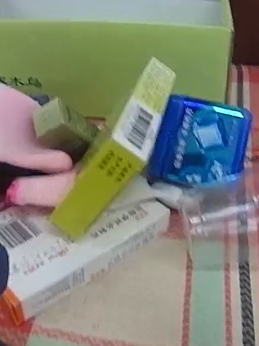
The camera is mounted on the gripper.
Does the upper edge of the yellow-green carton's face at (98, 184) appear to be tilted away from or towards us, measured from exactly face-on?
towards us
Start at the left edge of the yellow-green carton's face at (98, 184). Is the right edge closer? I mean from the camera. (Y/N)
Y
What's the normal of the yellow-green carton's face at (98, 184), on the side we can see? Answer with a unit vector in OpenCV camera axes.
x=-0.33, y=0.47, z=-0.82
